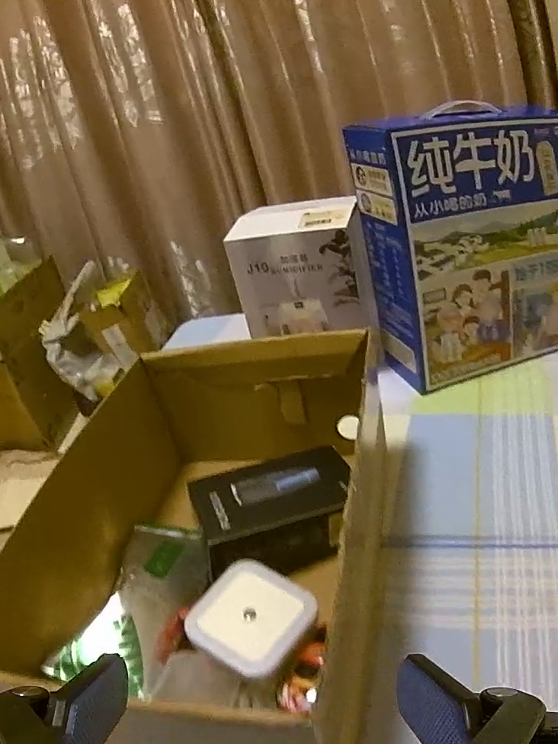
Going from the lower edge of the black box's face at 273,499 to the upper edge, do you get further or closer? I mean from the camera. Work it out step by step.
Normal (right, down, forward): (-0.07, -0.88, -0.48)
Result: further

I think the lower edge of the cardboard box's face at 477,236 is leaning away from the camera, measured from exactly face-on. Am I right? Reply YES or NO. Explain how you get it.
Normal (right, down, forward): (0.29, 0.40, -0.87)
Result: YES

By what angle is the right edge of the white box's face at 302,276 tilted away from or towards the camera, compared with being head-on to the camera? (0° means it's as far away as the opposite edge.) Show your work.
Normal (right, down, forward): (-0.25, 0.52, -0.82)
Result: 14 degrees towards the camera

